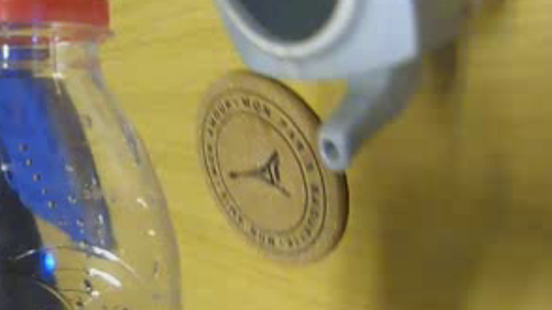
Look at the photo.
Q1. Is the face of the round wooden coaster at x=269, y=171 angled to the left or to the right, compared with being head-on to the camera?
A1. Left

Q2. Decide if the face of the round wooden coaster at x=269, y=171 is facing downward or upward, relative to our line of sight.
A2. Down

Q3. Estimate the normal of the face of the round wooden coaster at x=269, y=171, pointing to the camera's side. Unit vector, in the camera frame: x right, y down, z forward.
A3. (-0.74, 0.36, -0.56)

